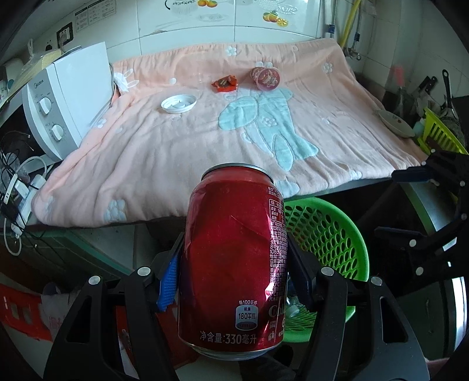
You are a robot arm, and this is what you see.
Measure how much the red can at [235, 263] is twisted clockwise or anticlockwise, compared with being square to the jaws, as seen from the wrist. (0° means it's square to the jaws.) 6 degrees clockwise
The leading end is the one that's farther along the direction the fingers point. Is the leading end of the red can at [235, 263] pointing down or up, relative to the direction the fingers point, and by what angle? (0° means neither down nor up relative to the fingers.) 47 degrees up
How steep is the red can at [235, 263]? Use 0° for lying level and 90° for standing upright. 11 degrees
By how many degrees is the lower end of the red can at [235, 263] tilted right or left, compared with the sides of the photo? 5 degrees left
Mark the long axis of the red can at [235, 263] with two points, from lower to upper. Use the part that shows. [226, 359] and [242, 163]
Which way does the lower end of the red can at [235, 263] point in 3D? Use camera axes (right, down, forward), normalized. x=-0.08, y=0.89, z=-0.46
